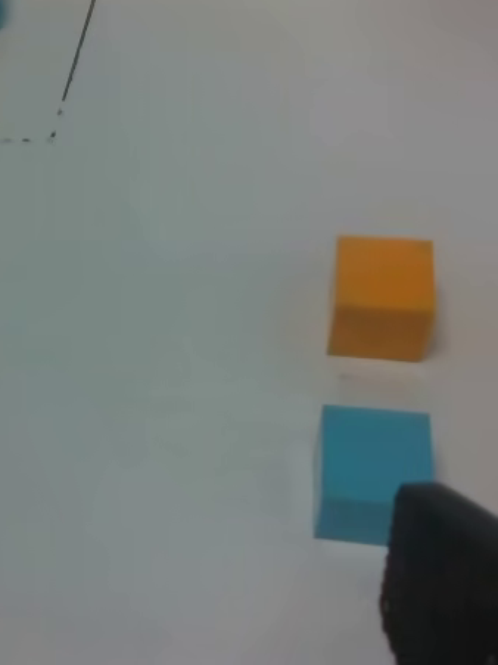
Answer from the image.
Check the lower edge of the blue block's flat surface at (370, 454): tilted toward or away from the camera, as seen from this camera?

toward the camera

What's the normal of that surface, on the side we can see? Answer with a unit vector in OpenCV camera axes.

x=0.03, y=-0.57, z=-0.82

